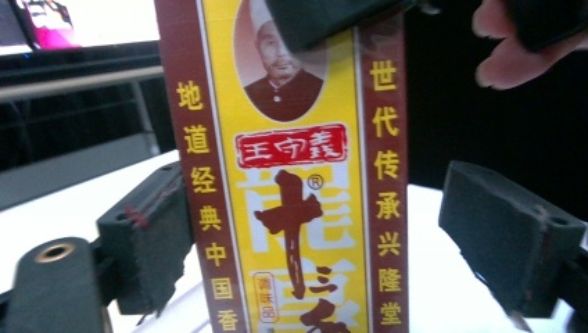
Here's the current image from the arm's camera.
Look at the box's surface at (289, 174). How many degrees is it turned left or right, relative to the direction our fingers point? 5 deg left
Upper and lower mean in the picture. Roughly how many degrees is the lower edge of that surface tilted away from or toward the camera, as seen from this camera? 16 deg away
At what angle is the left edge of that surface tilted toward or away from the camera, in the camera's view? 6 deg away
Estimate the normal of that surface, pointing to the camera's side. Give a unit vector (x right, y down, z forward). x=-0.09, y=0.25, z=-0.96
